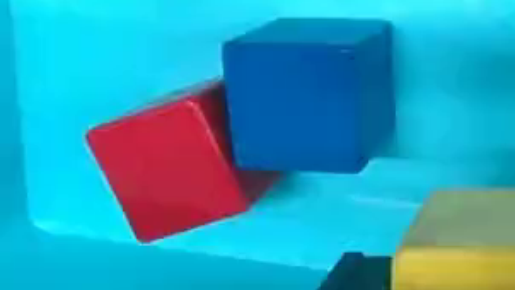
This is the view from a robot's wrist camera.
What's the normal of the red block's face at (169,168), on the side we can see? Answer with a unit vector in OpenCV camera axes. x=-0.39, y=0.37, z=-0.84
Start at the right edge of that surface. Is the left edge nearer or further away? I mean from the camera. Further away.
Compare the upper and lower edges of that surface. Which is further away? Lower.
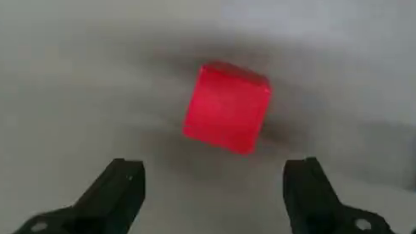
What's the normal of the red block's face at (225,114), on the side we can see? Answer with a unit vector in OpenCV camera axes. x=-0.16, y=0.27, z=-0.95
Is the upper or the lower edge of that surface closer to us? Upper.
